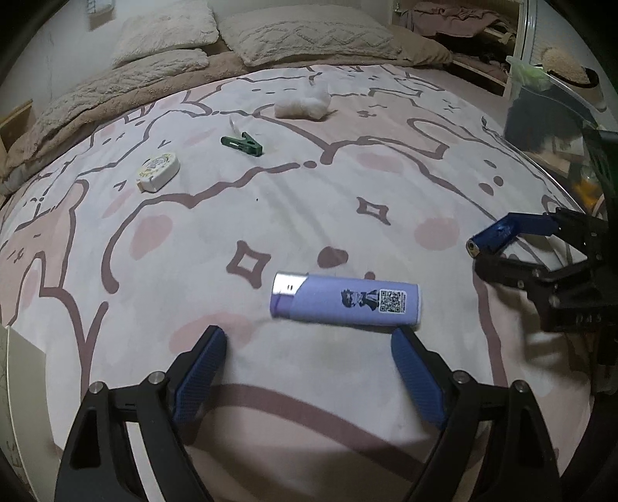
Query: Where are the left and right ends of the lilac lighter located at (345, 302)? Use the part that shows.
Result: (271, 294) and (420, 307)
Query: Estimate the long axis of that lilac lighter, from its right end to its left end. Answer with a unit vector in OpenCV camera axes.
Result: x=-0.99, y=-0.08, z=0.12
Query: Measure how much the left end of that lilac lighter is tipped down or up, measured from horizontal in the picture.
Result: 5 deg up.
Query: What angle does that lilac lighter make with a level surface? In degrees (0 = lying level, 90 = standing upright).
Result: 2 deg.
